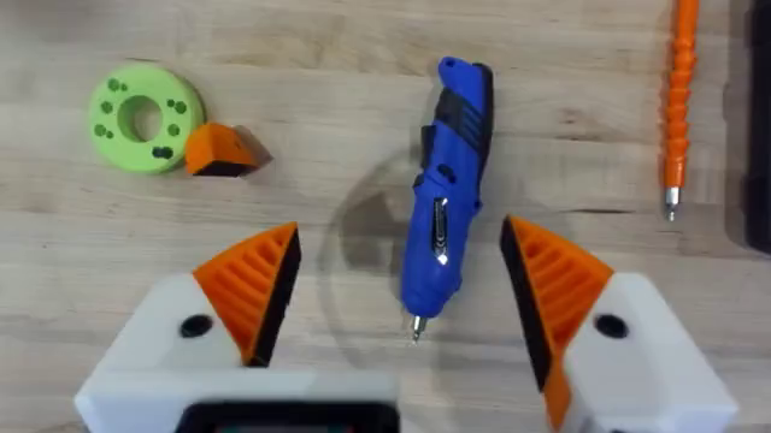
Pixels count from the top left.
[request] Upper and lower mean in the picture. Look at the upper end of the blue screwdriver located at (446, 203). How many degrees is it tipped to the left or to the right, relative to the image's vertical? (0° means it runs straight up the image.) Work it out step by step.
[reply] Ends: upper (477, 61); lower (415, 342)
Result: right by 12°
